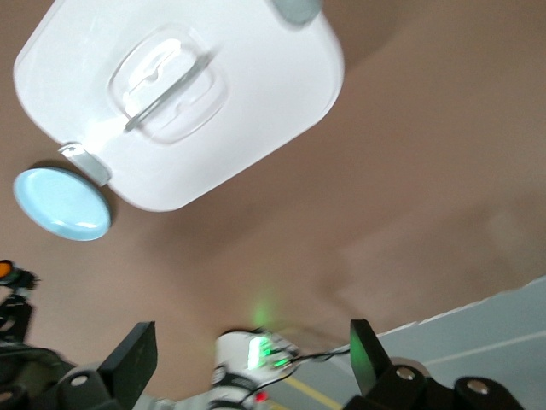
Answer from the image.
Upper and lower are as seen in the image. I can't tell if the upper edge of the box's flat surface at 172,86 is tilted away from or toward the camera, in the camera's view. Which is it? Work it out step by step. Normal (right, down, forward): x=-0.08, y=0.64, z=-0.76
Result: Toward.
